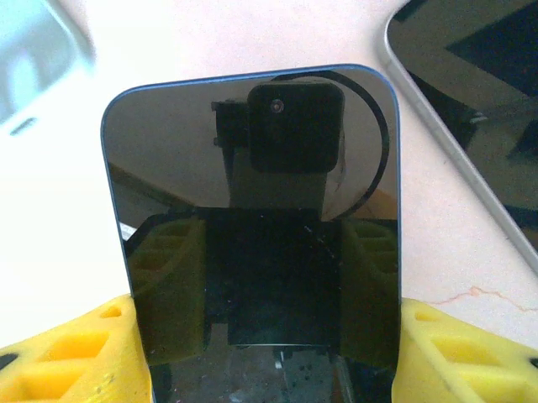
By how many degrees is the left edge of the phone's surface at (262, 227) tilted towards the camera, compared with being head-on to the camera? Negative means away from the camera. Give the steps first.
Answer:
Normal (right, down, forward): [-0.06, 0.22, -0.97]
Result: -5
